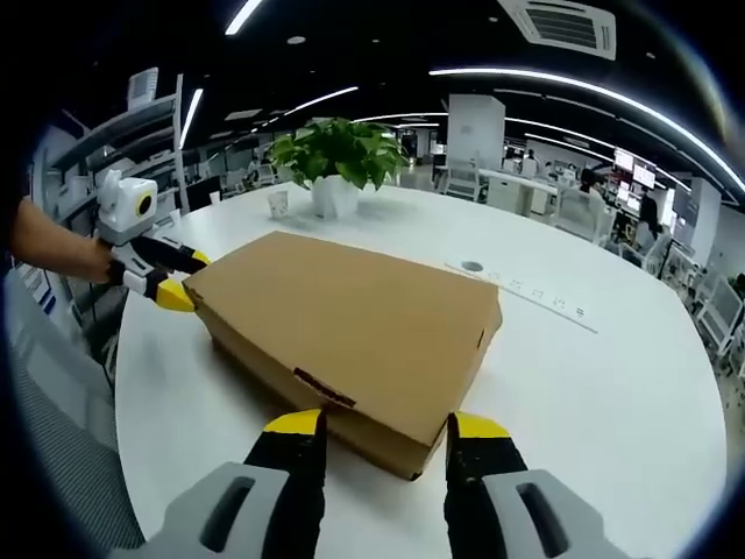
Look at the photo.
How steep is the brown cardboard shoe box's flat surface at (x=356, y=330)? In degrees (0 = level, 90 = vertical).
1 degree.
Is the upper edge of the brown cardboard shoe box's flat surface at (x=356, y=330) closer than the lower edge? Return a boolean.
False
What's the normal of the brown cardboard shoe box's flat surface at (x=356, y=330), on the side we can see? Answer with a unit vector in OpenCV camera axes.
(-0.04, -0.85, -0.52)
